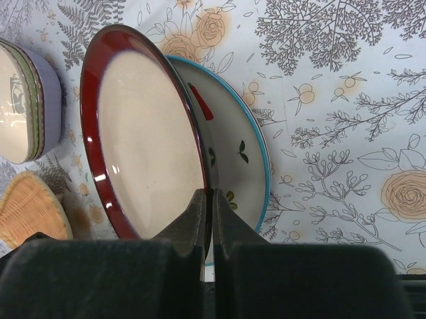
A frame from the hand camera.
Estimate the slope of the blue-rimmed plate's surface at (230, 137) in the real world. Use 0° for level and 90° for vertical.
4 degrees.

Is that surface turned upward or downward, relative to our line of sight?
Down.

